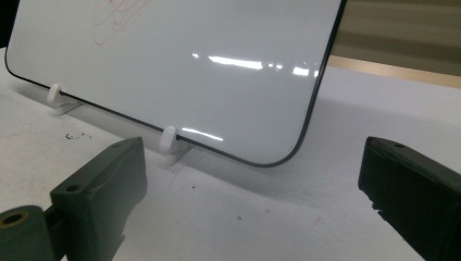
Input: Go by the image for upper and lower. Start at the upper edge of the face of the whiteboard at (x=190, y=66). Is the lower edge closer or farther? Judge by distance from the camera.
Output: Closer
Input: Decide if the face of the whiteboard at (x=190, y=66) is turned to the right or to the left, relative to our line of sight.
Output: Left
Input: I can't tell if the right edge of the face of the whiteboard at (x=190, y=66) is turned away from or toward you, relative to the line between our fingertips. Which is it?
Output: Toward
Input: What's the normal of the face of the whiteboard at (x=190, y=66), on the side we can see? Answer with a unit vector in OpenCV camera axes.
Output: (-0.36, -0.08, -0.93)
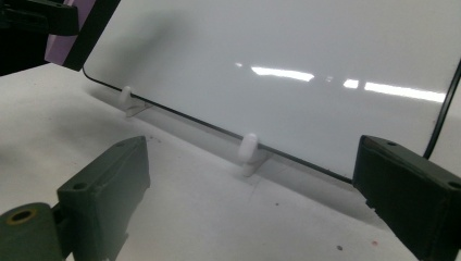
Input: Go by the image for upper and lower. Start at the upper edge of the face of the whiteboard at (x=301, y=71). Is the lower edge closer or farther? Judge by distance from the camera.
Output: Closer
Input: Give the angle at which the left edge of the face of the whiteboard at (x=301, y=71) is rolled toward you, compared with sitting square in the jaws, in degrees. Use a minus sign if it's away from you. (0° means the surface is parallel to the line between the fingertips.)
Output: -30
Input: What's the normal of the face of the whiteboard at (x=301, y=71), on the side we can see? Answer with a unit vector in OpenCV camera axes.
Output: (-0.49, -0.14, -0.86)
